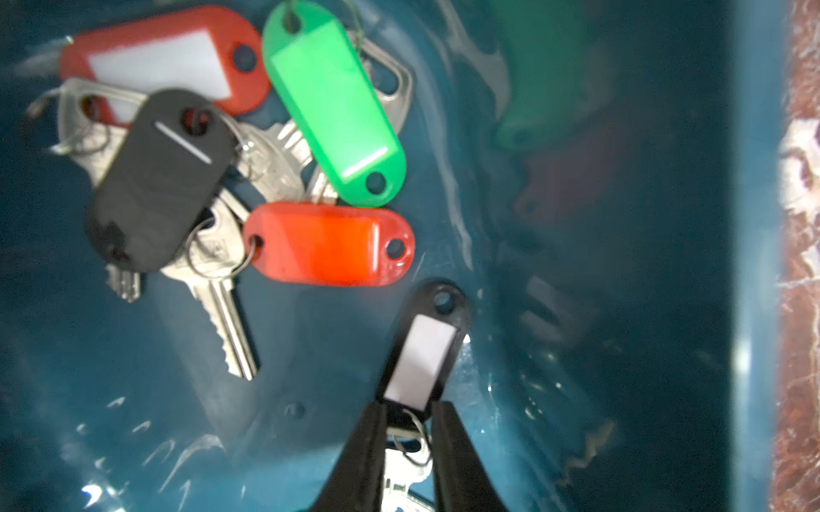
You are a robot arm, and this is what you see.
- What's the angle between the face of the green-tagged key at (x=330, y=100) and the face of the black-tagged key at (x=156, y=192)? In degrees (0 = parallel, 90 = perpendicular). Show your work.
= Normal (right, down, forward): [0.17, 0.29, -0.94]
Other normal: [0.13, 0.27, -0.95]
Result: 3 deg
